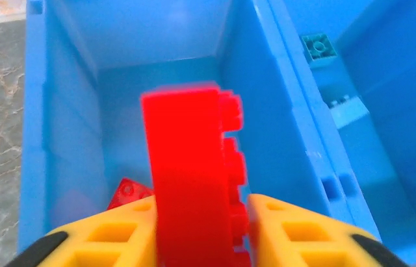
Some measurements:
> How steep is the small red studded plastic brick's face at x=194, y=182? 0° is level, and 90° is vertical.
31°
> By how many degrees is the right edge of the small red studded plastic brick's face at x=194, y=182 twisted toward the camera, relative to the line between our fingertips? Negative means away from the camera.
-4
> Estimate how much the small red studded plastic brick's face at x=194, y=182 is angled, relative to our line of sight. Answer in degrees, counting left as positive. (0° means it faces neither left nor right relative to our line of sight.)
-1
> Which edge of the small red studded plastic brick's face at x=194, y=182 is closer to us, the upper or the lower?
the upper edge
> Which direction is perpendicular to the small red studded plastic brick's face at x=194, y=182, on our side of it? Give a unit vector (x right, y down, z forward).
[0.06, 0.24, -0.97]
